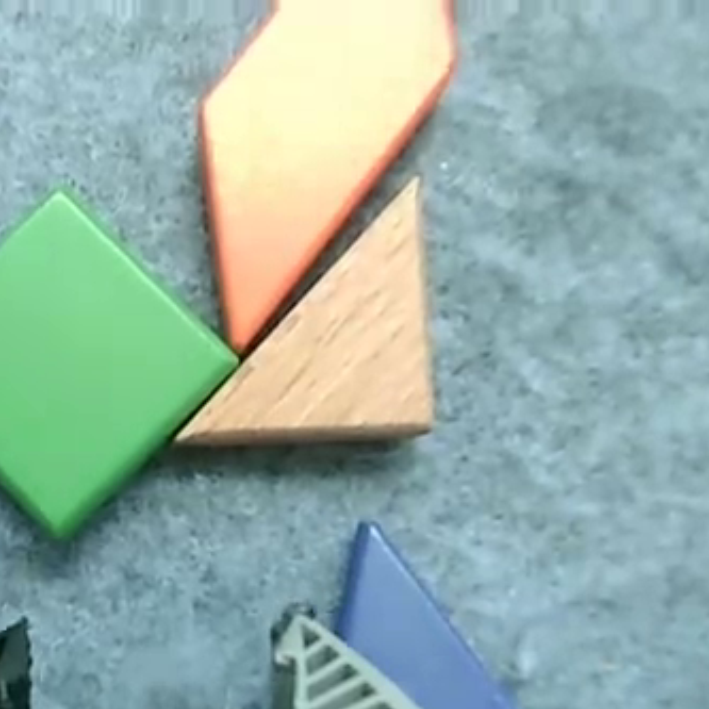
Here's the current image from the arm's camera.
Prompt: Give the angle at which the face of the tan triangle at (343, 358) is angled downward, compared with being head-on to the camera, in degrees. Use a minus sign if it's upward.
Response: -15

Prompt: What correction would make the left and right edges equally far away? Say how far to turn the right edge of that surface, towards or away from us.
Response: turn it 14 degrees towards us

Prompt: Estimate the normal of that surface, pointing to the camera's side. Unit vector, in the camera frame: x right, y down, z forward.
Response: [0.24, -0.25, -0.94]

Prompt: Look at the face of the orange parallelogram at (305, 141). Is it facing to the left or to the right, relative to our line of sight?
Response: to the right

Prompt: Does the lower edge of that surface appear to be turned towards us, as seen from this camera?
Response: yes

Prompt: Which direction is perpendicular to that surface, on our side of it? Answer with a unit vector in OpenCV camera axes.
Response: [0.21, -0.20, -0.96]

